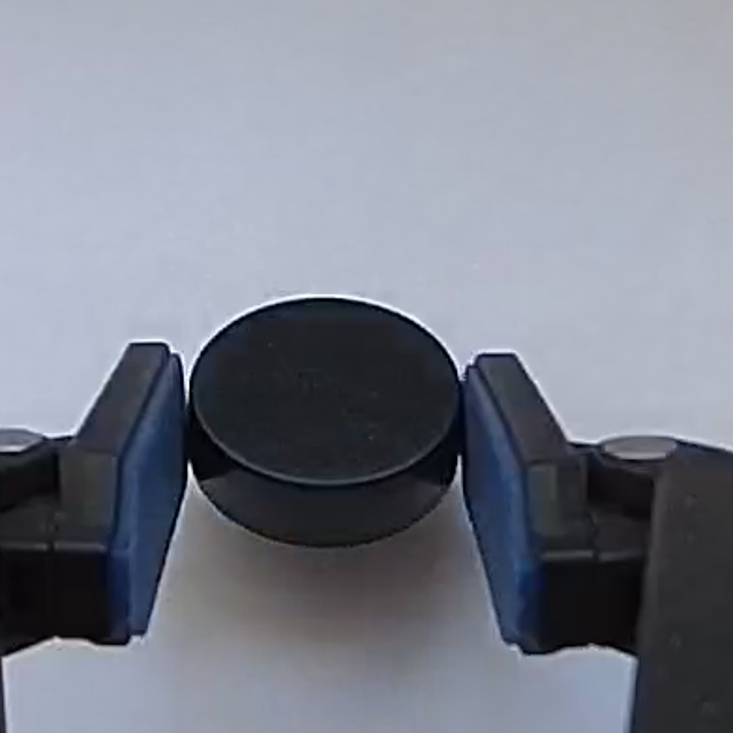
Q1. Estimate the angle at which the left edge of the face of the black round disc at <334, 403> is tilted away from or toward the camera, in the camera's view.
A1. 0°.

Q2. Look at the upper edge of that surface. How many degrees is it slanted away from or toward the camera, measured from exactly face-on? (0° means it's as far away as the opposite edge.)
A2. 34° away from the camera.

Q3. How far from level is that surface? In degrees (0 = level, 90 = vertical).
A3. 11°.

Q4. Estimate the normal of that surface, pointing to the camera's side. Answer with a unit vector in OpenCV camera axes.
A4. (0.02, -0.58, -0.81)

